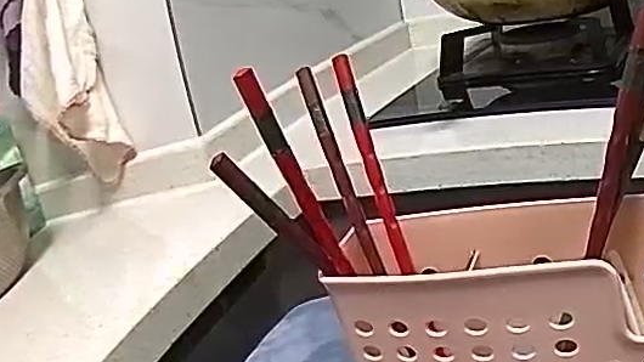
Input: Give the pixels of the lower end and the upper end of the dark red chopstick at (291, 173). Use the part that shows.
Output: (346, 278) and (241, 68)
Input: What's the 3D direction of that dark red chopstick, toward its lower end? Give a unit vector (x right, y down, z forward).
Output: [0.44, 0.83, 0.33]
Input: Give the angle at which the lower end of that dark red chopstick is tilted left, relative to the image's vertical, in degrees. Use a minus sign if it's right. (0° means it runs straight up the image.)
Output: -27
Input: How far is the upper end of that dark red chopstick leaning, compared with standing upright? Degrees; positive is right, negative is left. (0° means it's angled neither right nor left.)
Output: -10
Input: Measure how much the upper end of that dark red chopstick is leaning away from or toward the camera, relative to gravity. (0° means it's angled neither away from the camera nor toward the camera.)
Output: Toward by 2 deg
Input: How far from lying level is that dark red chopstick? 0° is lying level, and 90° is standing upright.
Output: 80 deg
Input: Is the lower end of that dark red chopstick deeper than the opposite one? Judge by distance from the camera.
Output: Yes
